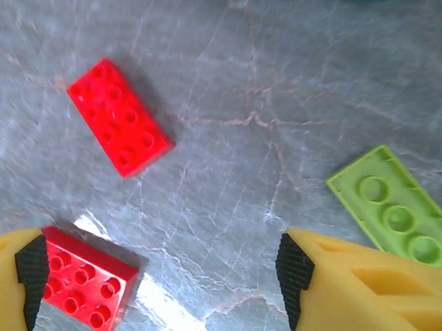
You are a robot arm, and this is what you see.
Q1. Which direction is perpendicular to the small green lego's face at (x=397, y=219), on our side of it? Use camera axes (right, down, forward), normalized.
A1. (-0.04, 0.05, -1.00)

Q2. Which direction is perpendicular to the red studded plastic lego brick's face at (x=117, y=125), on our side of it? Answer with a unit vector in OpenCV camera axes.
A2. (-0.09, 0.02, -1.00)

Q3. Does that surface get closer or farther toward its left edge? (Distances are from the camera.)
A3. farther

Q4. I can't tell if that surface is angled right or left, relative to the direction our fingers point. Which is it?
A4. left

